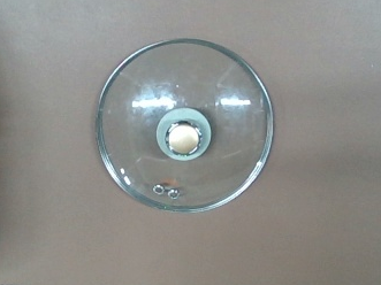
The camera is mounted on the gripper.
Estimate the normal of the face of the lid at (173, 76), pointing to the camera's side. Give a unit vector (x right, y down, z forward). x=0.02, y=0.20, z=-0.98
